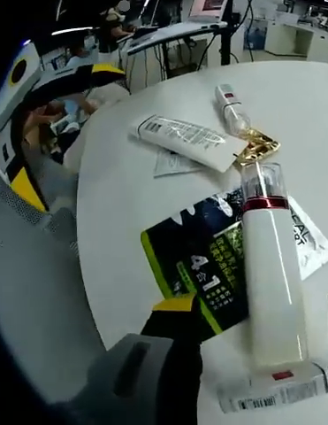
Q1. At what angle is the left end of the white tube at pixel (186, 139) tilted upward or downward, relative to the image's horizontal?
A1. 19° up

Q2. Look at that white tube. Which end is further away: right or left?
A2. Left

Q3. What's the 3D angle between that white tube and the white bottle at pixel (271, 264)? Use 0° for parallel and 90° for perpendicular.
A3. 63°

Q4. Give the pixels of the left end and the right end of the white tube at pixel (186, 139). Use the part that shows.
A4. (132, 122) and (241, 159)

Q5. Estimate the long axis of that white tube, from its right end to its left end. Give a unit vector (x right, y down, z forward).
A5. [-0.78, -0.40, 0.48]

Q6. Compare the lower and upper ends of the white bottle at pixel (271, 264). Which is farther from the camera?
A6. Upper

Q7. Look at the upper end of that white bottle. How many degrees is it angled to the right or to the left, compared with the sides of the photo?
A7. 6° left

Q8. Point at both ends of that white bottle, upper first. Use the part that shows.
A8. (260, 162) and (282, 365)

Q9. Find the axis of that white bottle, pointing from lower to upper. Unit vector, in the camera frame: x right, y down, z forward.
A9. [0.13, -0.91, 0.40]

